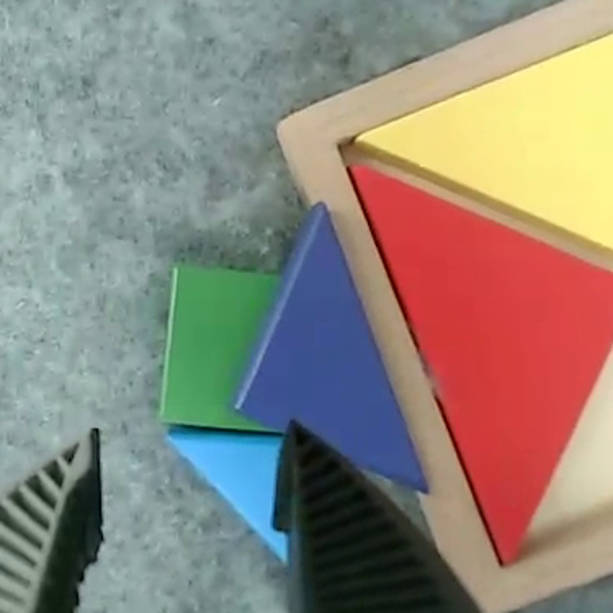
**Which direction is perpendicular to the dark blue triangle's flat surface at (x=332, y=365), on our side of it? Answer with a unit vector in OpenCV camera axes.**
x=0.27, y=-0.07, z=-0.96

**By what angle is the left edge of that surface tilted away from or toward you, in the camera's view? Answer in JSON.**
{"direction": "toward", "degrees": 18}

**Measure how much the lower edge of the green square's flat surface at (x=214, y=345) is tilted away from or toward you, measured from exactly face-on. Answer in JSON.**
{"direction": "toward", "degrees": 6}

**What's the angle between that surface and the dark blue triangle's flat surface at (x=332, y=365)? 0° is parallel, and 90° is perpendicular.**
6°

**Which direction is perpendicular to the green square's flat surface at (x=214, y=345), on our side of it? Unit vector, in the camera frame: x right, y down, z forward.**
x=0.25, y=-0.16, z=-0.95

